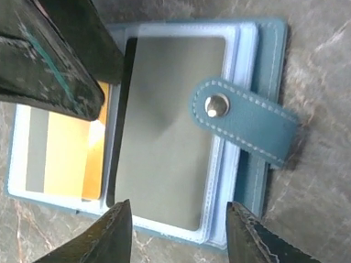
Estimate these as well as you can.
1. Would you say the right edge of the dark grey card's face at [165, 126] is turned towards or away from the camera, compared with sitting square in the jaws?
Towards the camera.
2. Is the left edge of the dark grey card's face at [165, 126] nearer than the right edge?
No.
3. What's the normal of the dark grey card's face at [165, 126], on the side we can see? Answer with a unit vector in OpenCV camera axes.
[-0.49, -0.13, -0.86]
